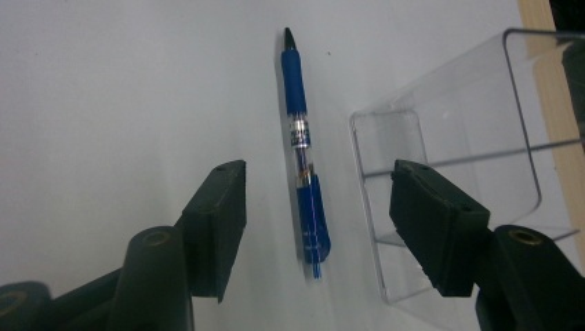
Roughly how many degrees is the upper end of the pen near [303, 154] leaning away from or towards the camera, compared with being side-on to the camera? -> Away by 7 degrees
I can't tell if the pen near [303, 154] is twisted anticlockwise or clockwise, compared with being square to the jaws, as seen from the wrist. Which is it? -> Anticlockwise
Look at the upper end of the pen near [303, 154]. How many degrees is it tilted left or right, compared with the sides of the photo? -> Left by 8 degrees
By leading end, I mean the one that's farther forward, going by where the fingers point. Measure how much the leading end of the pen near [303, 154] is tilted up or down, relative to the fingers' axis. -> Up by 68 degrees
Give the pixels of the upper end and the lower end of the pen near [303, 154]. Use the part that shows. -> [285, 28] and [320, 277]
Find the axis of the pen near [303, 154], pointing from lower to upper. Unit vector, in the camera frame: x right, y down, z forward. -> [-0.14, -0.99, 0.07]
